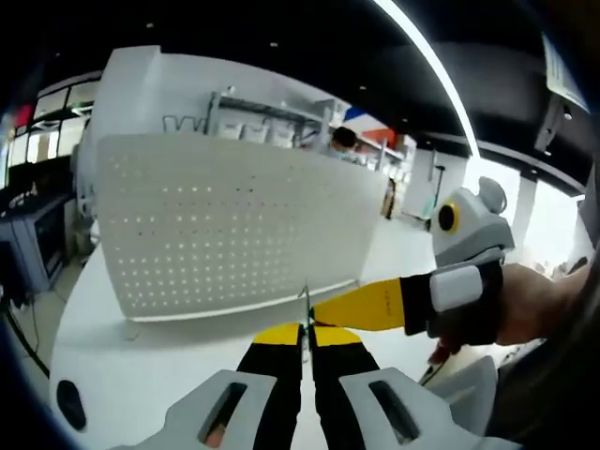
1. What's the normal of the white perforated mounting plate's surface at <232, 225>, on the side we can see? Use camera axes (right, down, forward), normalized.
(0.53, 0.33, -0.78)
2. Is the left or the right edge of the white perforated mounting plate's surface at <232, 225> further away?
Right
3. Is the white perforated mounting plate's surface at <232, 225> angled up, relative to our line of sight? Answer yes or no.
No
